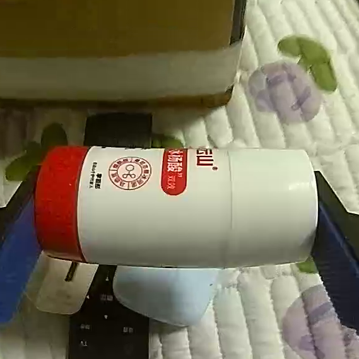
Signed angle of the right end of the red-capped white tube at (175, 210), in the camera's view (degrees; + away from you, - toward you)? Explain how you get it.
Ends: right (316, 205); left (34, 203)
Axis, left to right (right, down, forward): x=1.00, y=0.00, z=0.00
Result: -1
